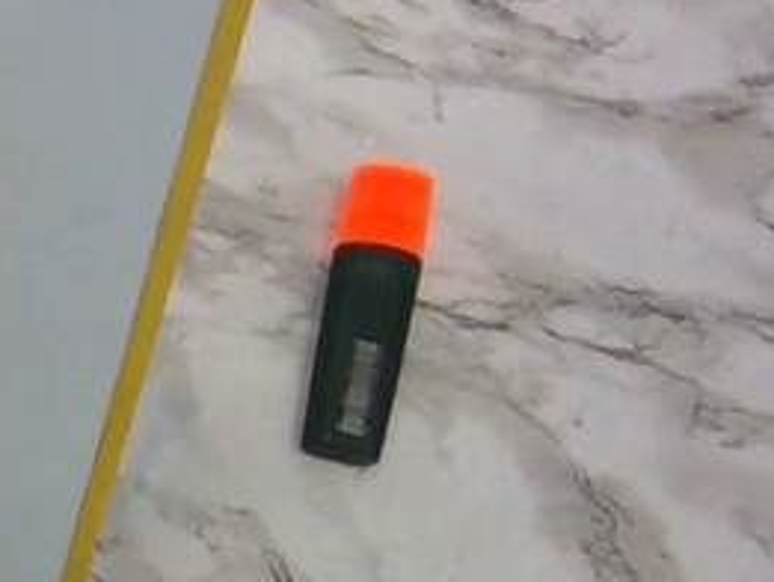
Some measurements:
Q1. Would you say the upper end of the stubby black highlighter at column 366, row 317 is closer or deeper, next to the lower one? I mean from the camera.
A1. deeper

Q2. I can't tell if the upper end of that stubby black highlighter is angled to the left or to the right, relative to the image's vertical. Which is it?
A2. to the right

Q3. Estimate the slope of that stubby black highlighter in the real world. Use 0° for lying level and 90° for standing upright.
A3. 3 degrees

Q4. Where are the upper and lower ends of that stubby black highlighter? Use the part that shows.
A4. column 397, row 165 and column 337, row 463

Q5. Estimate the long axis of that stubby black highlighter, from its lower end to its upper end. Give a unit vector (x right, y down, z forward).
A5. x=0.12, y=-0.86, z=0.49

